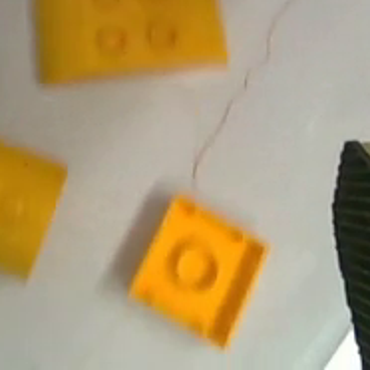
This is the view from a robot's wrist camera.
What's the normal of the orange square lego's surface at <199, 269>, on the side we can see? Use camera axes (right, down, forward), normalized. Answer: x=0.16, y=-0.11, z=-0.98
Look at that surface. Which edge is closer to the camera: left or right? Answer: left
